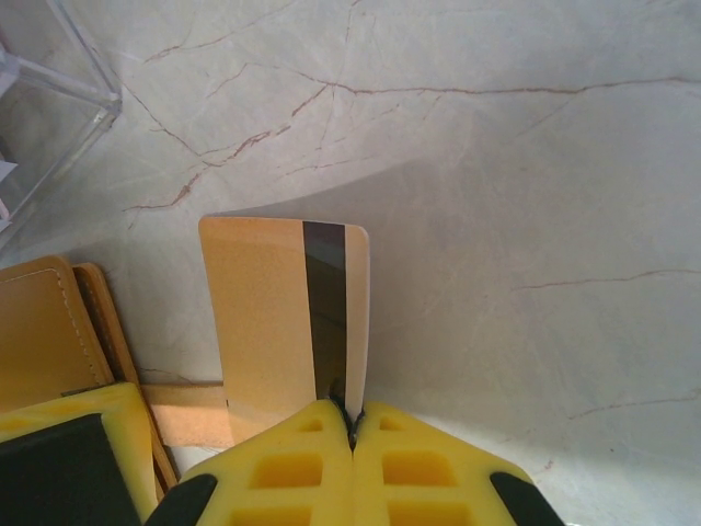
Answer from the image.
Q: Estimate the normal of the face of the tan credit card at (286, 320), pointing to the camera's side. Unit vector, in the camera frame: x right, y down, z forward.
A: x=-0.42, y=0.27, z=-0.86
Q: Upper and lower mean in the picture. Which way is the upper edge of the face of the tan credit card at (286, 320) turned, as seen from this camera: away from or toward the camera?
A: toward
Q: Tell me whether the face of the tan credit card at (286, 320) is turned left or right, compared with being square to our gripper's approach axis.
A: left
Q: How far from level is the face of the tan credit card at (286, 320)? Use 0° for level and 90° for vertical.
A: 3°
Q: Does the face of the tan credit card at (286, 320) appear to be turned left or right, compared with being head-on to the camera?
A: left
